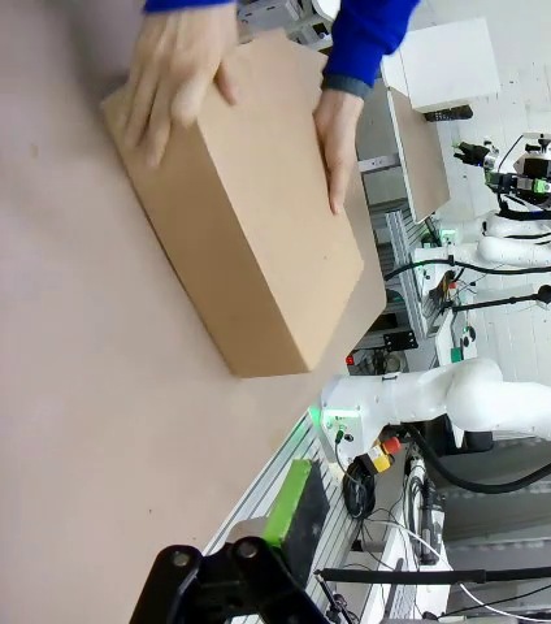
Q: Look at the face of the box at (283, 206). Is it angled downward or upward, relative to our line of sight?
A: upward
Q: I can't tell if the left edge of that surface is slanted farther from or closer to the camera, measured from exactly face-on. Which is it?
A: closer to the camera
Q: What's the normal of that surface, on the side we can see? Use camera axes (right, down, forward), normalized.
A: x=0.85, y=-0.13, z=-0.52
